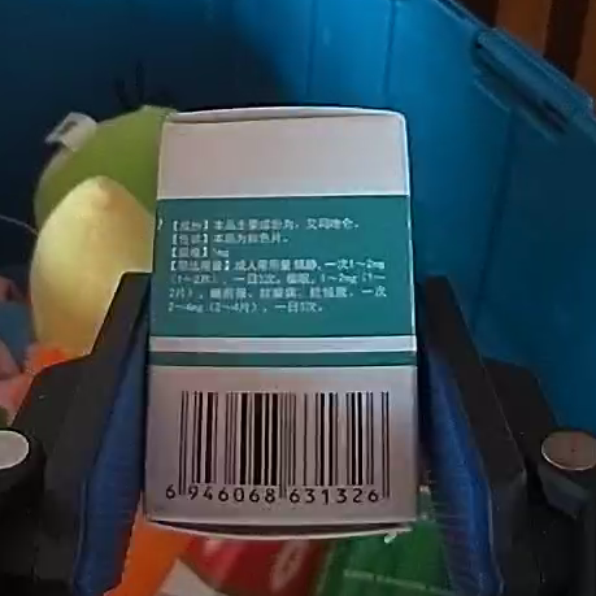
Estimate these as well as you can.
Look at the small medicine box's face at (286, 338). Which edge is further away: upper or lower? Upper.
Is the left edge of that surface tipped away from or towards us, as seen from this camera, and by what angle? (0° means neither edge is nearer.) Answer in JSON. {"direction": "away", "degrees": 6}
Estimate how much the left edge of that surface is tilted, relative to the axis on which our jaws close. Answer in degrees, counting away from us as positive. 6
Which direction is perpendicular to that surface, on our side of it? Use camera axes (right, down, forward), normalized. [-0.09, -0.31, -0.95]
